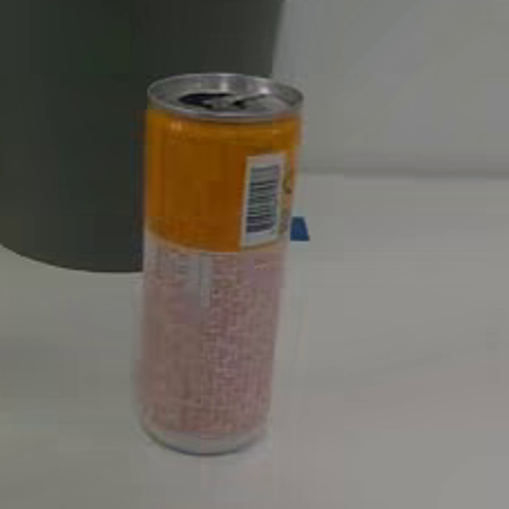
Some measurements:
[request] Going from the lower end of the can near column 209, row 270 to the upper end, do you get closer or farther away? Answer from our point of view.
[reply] Closer
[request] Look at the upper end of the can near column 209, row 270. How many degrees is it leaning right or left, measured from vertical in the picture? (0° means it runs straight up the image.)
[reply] Right by 5 degrees
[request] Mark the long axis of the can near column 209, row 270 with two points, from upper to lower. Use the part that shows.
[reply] column 225, row 73 and column 195, row 453
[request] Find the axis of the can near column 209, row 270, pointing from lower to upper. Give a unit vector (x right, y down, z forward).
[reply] x=0.09, y=-0.91, z=-0.41
